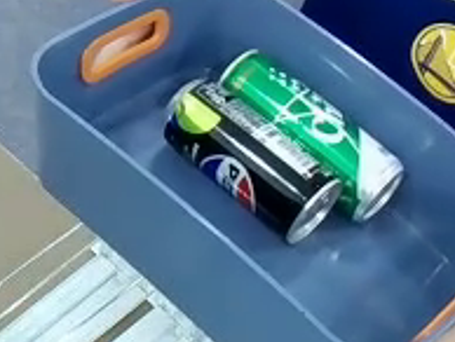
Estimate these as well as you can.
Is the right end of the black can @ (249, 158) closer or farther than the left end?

Closer

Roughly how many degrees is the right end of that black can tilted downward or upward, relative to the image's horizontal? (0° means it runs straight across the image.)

Down by 39°

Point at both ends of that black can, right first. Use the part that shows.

(322, 219) and (174, 99)

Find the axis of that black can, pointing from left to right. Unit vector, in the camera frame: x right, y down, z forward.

x=0.73, y=0.61, z=-0.31

